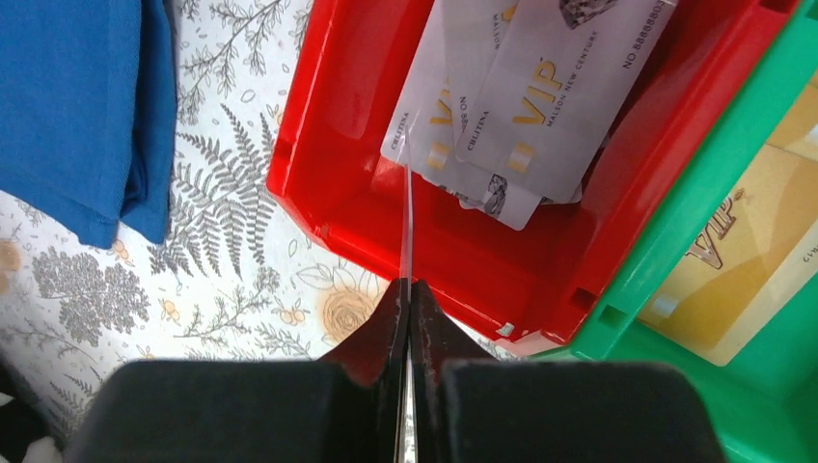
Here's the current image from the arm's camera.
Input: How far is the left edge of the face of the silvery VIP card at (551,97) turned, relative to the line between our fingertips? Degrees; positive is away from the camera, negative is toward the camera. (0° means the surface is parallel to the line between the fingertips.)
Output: 18
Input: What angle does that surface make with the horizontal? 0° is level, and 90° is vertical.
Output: 3 degrees
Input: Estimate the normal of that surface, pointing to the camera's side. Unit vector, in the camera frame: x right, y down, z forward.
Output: (-0.32, 0.20, -0.92)
